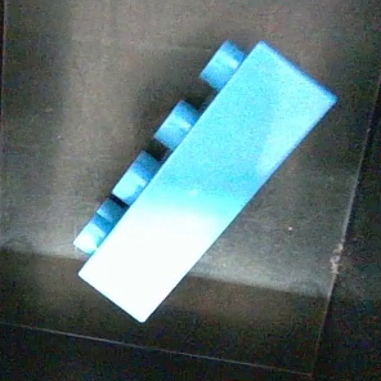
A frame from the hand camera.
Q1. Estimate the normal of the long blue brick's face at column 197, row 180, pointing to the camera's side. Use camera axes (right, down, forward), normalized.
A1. x=-0.04, y=0.22, z=-0.98

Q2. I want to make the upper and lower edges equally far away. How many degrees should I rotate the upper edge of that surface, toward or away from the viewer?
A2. Turn it away from the viewer by 12 deg.

